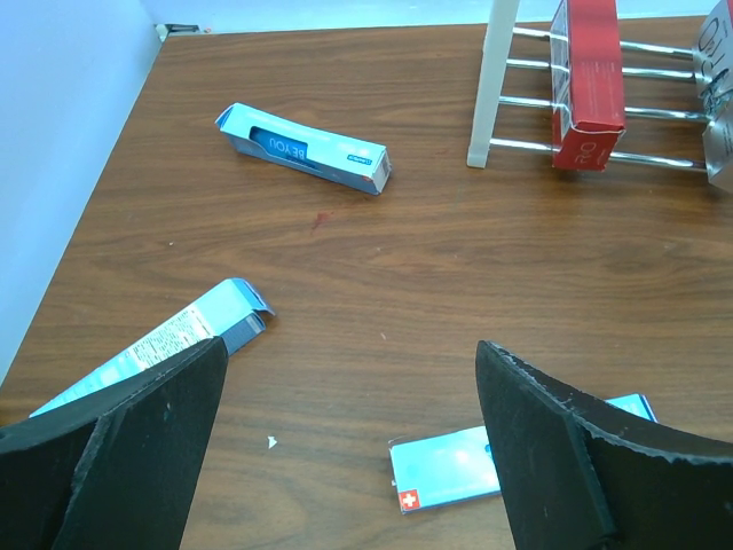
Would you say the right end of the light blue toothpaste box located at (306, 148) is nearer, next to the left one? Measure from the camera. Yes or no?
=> yes
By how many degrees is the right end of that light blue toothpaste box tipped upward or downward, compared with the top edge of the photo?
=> 18° down
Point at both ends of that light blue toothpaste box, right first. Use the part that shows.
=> (389, 176) and (217, 118)
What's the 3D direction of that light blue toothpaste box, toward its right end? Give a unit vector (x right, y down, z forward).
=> (0.87, 0.37, -0.32)
